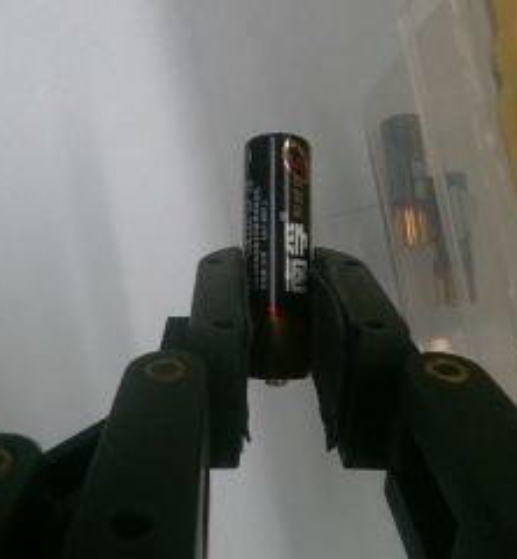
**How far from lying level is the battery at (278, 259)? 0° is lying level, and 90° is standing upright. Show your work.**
Ends: upper (279, 133); lower (277, 383)
Axis, lower to upper (right, down, forward): [0.01, -1.00, 0.07]
Up: [0.15, -0.03, -0.99]
Result: 2 deg

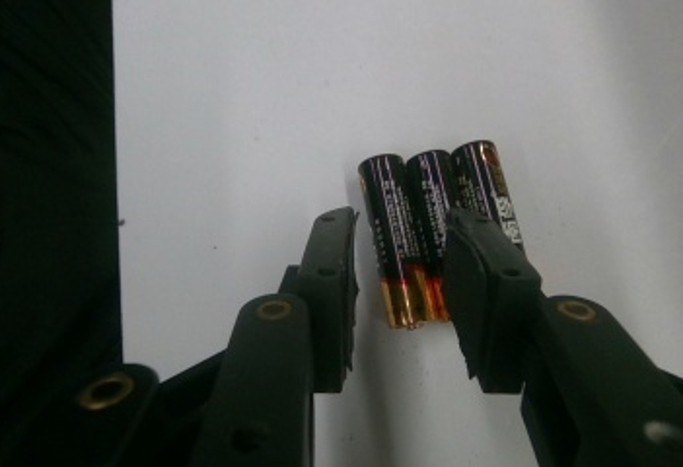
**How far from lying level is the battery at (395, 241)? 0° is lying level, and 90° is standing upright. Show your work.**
Ends: lower (413, 328); upper (378, 155)
Axis, upper to lower (right, down, forward): [0.17, 0.97, -0.20]
Up: [-0.05, -0.23, -0.97]
Result: 2 deg

